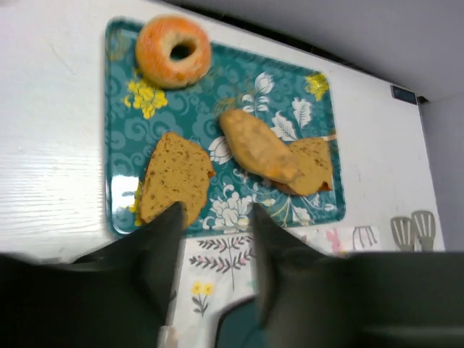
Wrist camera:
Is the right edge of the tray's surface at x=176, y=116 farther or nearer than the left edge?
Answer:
farther
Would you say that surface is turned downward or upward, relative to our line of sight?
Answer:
up
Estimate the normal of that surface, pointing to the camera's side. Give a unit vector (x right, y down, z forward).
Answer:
x=0.51, y=-0.18, z=-0.84
